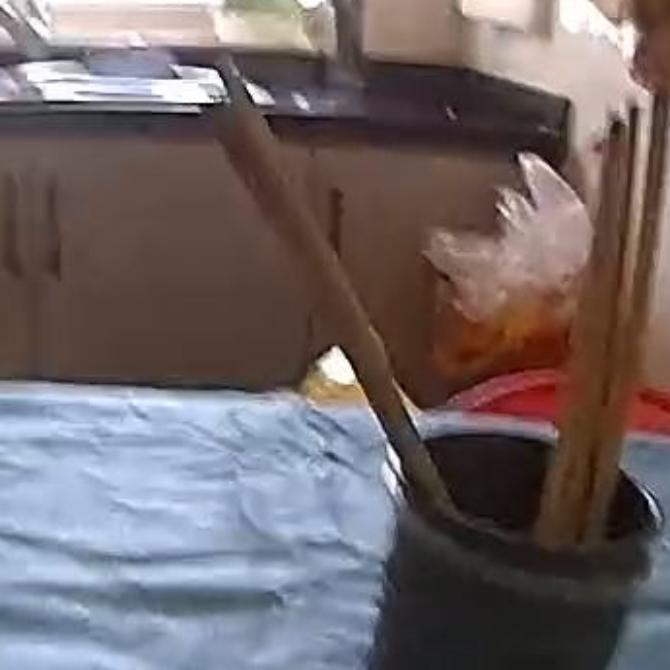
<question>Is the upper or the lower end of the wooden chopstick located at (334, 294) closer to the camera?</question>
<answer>the upper end</answer>
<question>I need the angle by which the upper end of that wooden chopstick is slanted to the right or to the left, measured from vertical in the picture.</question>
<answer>28° to the left</answer>
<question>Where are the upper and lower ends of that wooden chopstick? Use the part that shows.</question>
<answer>(204, 69) and (449, 527)</answer>
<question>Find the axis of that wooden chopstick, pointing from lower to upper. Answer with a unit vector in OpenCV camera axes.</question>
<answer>x=-0.42, y=-0.80, z=-0.43</answer>
